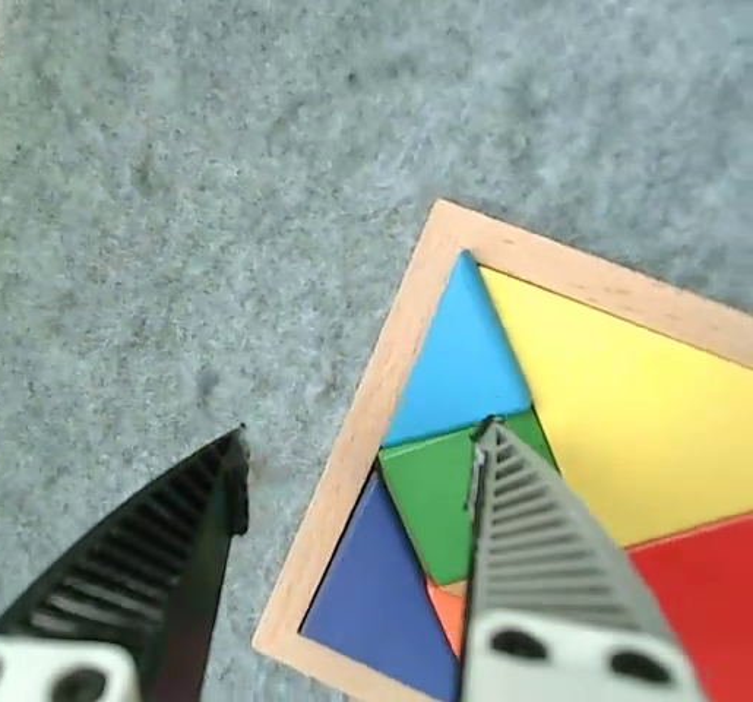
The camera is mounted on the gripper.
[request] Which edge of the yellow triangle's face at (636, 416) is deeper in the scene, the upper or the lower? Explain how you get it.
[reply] Normal (right, down, forward): [-0.06, 0.20, -0.98]
Result: Lower.
